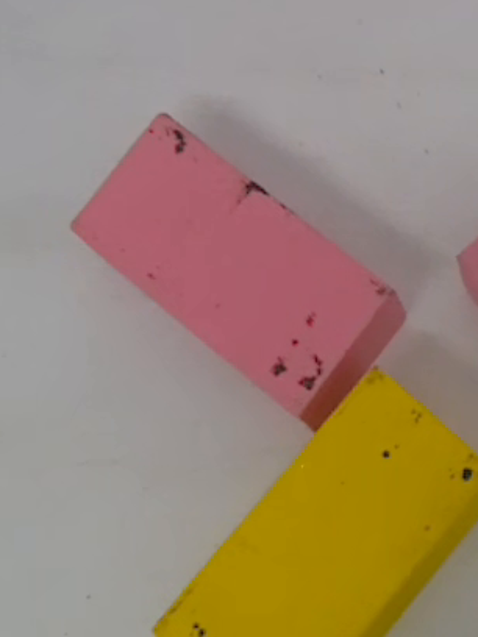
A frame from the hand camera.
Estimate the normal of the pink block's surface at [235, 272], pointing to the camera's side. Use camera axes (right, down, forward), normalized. x=-0.32, y=-0.32, z=-0.89
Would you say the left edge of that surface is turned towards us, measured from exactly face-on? No
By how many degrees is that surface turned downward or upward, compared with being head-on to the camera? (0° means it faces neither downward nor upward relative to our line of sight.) Upward by 22°
